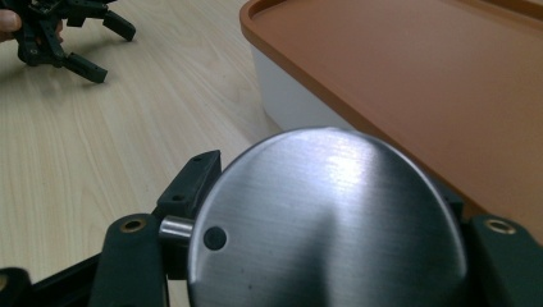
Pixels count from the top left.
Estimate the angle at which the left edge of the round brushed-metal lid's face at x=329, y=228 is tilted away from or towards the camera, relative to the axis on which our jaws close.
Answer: Away by 1 degree
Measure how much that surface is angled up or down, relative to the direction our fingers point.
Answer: Up by 40 degrees
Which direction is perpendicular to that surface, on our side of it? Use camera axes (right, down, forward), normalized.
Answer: x=-0.01, y=-0.37, z=-0.93
